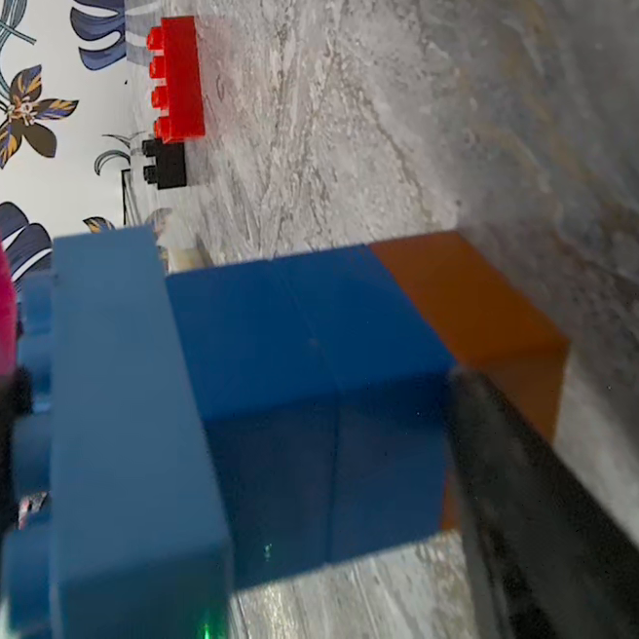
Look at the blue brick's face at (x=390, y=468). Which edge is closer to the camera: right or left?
The left edge.

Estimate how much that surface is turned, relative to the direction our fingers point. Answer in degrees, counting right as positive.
14

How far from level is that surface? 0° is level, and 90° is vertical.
88°.

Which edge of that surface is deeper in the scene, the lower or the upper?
The lower edge.

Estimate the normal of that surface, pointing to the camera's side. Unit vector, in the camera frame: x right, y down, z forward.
(0.32, 0.63, -0.70)

